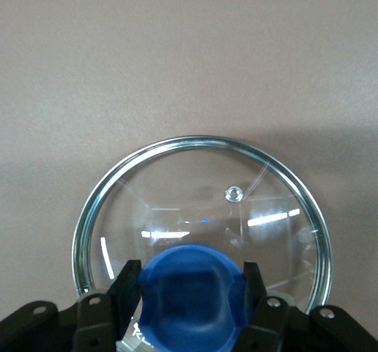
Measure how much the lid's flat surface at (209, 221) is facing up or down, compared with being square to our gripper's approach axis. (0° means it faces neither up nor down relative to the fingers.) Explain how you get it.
Normal (right, down, forward): [-0.13, 0.10, -0.99]
Fingers: [0.07, -0.08, 0.99]
Result: 1° down

